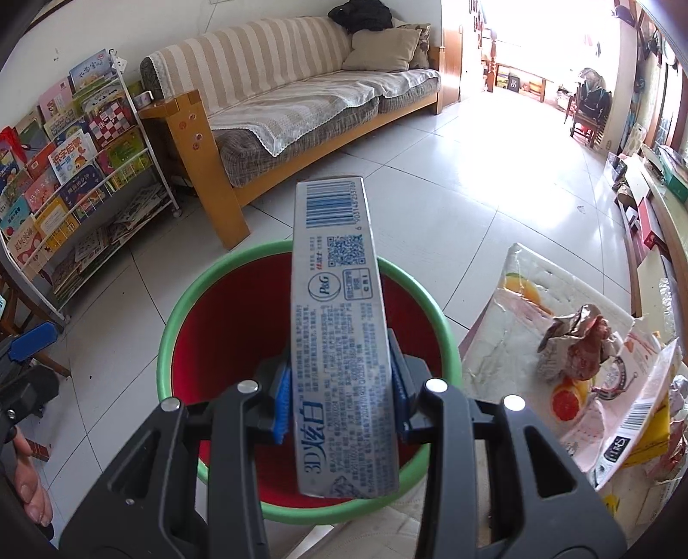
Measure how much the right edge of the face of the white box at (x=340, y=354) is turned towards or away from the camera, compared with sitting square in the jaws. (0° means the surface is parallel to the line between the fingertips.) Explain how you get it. Normal (right, down, forward): x=-0.05, y=-0.47, z=-0.88
Line between the fingertips: x=1.00, y=0.00, z=0.01
Result: 4° towards
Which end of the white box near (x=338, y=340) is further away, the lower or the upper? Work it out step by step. Ends: lower (x=350, y=499); upper (x=327, y=178)
Axis, upper to lower (right, down, forward): x=0.08, y=0.88, z=-0.47
Result: Upper
